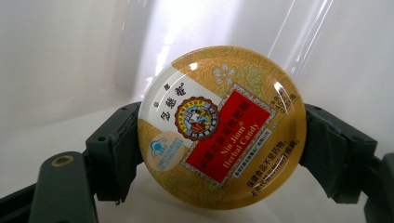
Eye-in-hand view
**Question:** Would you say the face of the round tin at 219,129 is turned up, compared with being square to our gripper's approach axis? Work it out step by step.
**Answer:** Normal (right, down, forward): x=-0.04, y=0.16, z=-0.99
Fingers: x=0.00, y=-0.30, z=0.95
Result: Yes.

